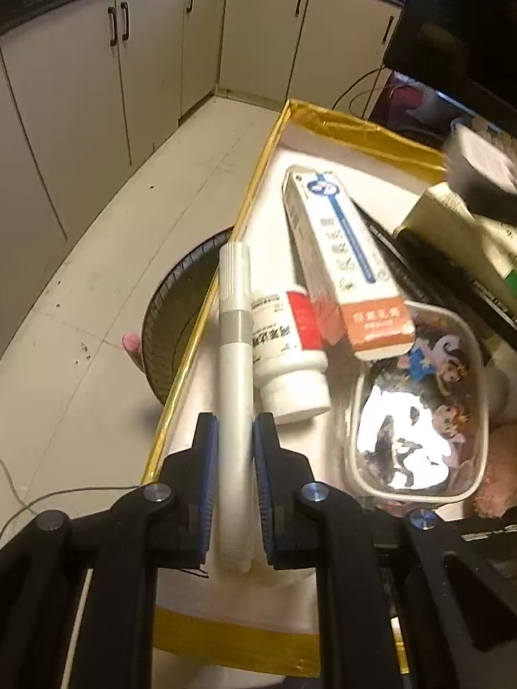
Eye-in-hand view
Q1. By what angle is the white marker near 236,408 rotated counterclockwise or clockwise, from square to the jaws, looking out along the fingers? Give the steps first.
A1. Ends: upper 233,240; lower 239,573
Axis, lower to upper (right, down, forward): (-0.04, -0.93, 0.36)
Fingers: (-0.07, -0.30, 0.95)
Result: 1° counterclockwise

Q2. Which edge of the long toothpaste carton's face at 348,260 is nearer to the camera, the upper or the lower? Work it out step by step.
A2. Normal (right, down, forward): (-0.05, -0.54, -0.84)
Result: lower

